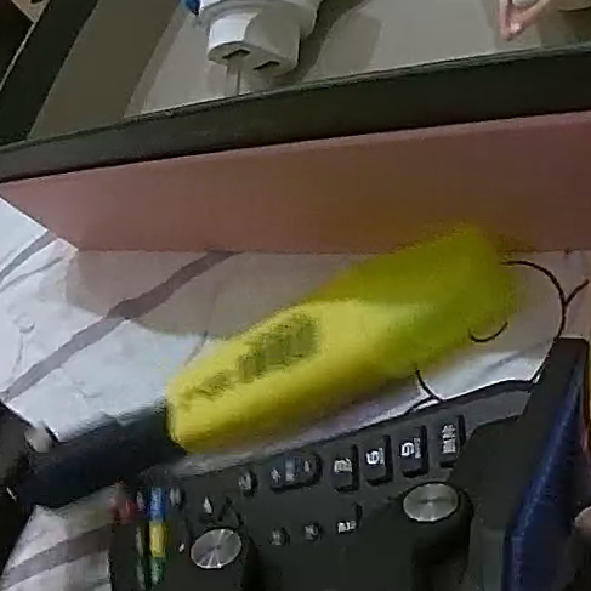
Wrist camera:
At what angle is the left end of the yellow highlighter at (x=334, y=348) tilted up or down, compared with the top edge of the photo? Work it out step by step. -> Ends: left (x=167, y=432); right (x=504, y=262)
Result: down by 27 deg
